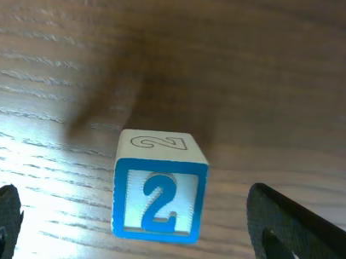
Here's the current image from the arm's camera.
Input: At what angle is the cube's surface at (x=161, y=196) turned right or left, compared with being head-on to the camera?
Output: Right by 4 deg
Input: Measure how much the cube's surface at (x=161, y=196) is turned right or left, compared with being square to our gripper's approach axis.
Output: Left by 2 deg
